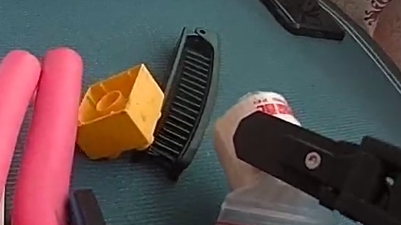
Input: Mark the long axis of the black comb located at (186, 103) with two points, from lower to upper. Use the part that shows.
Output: (165, 177) and (204, 29)
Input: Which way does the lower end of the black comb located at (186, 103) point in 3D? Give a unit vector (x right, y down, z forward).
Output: x=-0.15, y=0.67, z=-0.73
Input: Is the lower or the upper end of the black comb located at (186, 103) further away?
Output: upper
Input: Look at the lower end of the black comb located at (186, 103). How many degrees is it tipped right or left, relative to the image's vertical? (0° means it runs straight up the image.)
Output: 15° left
